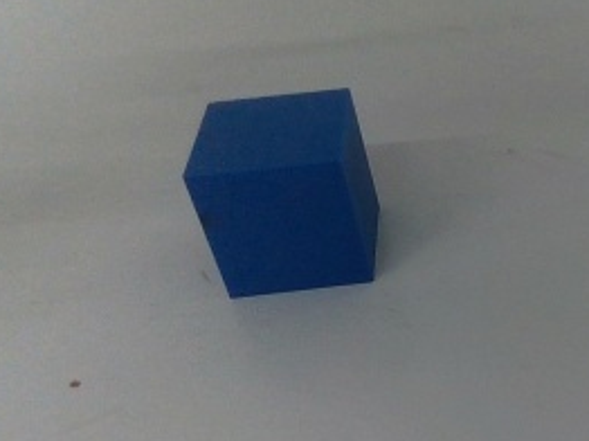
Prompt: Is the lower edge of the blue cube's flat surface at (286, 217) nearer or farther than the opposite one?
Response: farther

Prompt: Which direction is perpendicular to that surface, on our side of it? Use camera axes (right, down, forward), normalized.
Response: [-0.08, 0.58, -0.81]

